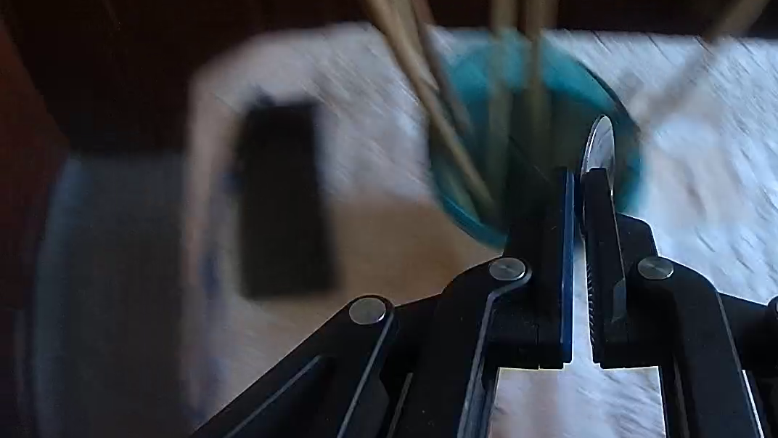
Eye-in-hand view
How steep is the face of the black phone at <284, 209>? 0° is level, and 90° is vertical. 11°
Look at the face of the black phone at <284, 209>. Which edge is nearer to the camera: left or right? the right edge
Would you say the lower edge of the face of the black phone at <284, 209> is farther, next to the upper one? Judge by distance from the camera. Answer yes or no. no
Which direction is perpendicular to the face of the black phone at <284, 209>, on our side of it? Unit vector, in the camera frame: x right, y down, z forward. (-0.13, -0.29, -0.95)
